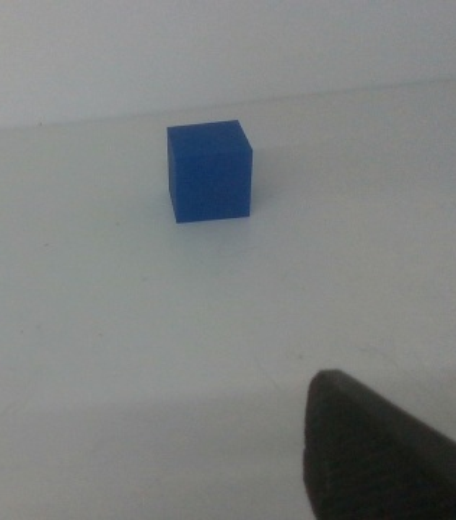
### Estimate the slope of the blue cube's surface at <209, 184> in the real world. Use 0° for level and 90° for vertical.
85°

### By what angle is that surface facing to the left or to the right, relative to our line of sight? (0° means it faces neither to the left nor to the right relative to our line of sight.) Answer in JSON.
{"direction": "right", "degrees": 6}

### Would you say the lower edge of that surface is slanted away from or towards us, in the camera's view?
Away

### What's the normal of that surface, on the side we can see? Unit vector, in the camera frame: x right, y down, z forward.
x=0.10, y=0.62, z=-0.78

